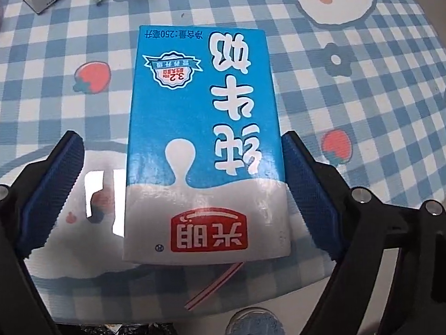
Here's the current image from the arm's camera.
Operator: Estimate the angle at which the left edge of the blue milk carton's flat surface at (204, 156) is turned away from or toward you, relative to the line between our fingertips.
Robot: 2° toward me
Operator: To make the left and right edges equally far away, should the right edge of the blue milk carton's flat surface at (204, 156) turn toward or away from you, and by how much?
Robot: turn it 6° toward me
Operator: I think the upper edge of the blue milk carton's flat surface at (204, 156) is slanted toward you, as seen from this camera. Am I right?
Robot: no
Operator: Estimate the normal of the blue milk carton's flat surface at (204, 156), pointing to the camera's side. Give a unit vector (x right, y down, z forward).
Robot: [0.17, -0.18, -0.97]
